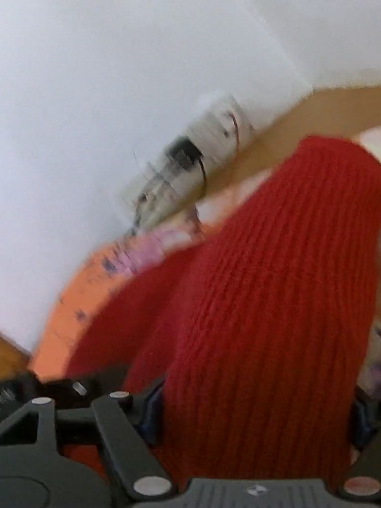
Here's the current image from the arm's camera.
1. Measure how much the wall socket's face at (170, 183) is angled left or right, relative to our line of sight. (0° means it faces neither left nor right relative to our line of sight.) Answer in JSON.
{"direction": "right", "degrees": 8}
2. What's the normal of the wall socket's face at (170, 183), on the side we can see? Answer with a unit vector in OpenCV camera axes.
(0.20, 0.30, -0.93)
